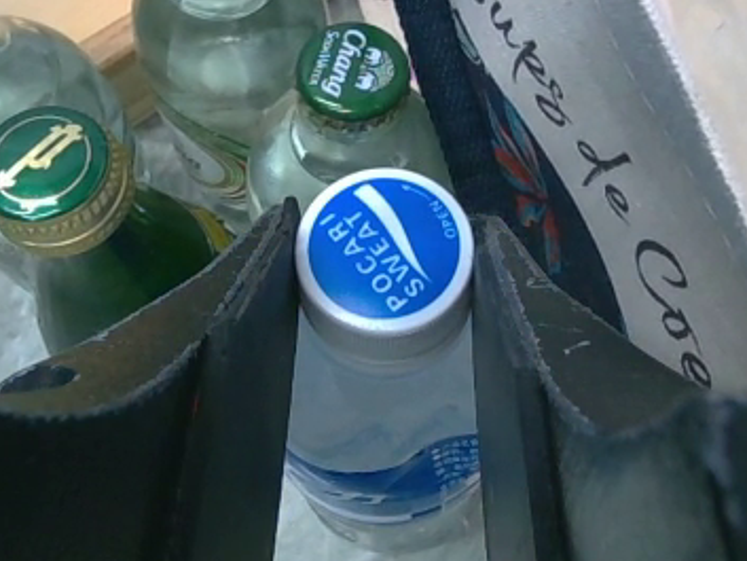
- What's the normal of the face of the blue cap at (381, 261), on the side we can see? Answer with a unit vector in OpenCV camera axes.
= (-0.04, -0.37, -0.93)
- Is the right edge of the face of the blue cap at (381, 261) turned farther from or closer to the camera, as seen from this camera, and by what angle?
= 2 degrees closer
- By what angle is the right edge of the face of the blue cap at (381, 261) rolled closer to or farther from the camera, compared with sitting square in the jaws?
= 1 degree farther
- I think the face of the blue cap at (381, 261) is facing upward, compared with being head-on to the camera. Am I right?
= yes
